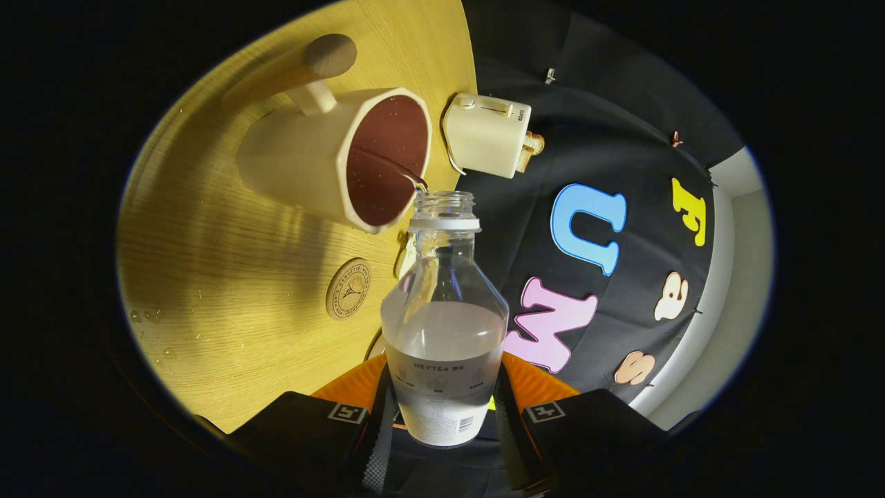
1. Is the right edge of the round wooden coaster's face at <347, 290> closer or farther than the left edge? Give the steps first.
Normal (right, down, forward): x=0.95, y=0.21, z=-0.23
Result: Farther
